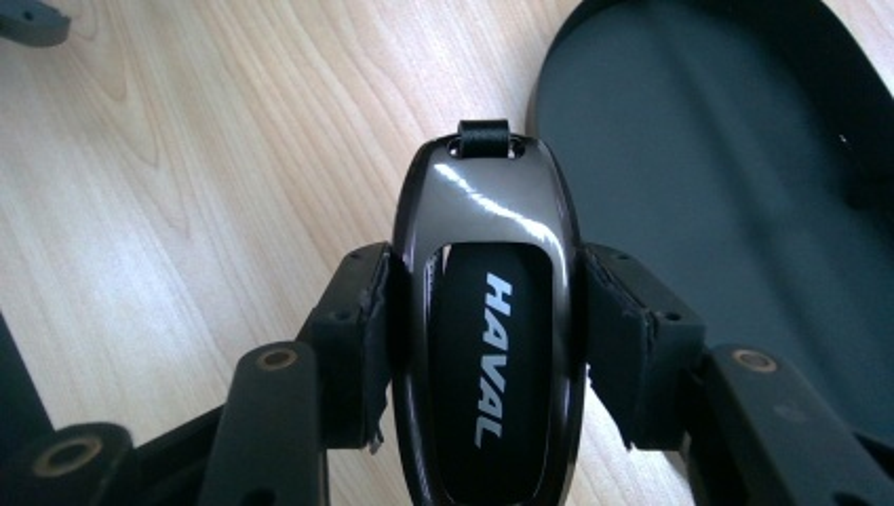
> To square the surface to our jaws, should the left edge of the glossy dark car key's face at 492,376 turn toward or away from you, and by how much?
turn it toward me by 4 deg
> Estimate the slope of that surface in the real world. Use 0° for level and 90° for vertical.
6 deg
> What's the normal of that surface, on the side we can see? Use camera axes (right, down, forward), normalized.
[-0.06, 0.02, -1.00]
